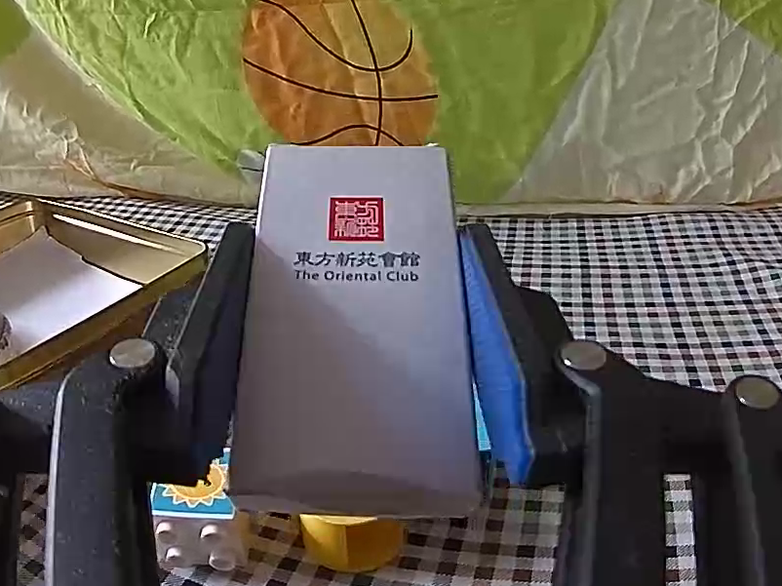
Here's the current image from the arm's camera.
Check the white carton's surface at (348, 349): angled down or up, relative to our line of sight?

Up.

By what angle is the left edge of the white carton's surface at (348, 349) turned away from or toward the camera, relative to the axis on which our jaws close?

0 deg.

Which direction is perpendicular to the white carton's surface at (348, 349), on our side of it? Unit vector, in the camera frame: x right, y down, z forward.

x=0.05, y=-0.43, z=-0.90

